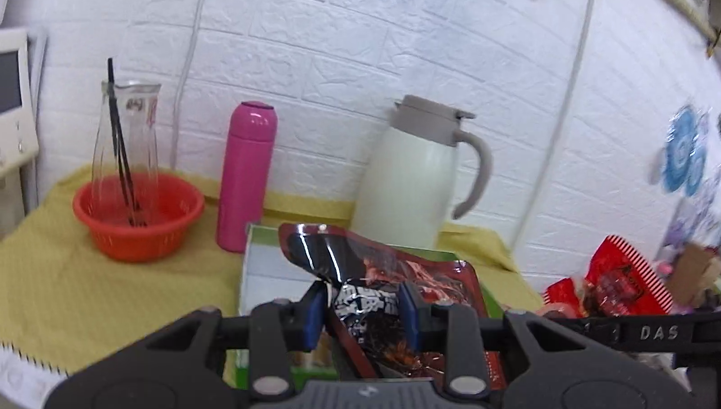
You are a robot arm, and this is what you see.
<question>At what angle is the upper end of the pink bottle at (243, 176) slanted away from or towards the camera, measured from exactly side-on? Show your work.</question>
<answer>Ends: upper (261, 102); lower (230, 251)
Axis, lower to upper (right, down, forward): x=0.30, y=-0.91, z=-0.28
Result: towards the camera by 18 deg</answer>
